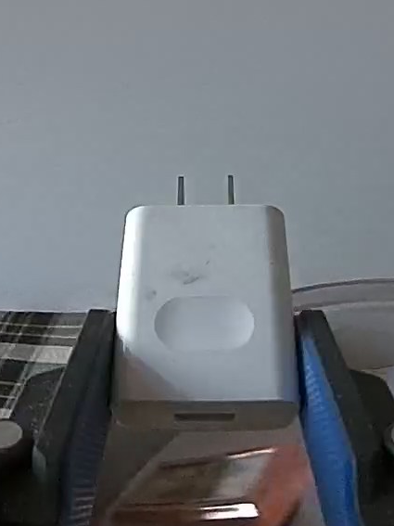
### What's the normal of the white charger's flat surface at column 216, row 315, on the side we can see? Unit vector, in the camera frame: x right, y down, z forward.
x=0.04, y=-0.44, z=-0.90

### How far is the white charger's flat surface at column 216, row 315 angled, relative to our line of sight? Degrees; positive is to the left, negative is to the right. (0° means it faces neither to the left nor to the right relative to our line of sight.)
-4

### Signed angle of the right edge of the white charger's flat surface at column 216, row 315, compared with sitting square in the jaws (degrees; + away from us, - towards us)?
3

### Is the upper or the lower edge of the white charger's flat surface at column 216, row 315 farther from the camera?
Upper

